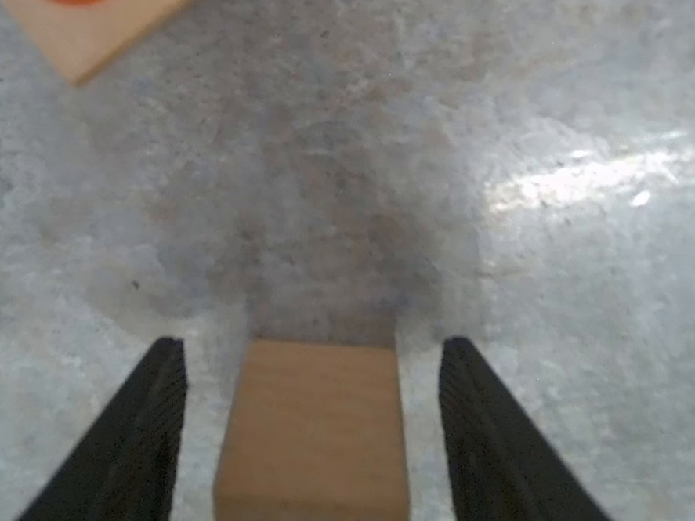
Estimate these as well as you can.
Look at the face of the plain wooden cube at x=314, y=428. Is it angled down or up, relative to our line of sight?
Up.

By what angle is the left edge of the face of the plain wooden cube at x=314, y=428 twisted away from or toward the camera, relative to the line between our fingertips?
Away from the camera by 1 degree.

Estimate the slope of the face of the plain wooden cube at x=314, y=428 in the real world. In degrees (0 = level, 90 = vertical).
90 degrees.

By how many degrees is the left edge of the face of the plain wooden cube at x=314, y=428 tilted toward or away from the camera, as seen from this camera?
Away from the camera by 1 degree.

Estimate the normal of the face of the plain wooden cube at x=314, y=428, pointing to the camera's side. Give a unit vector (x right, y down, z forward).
x=0.01, y=-0.80, z=-0.60

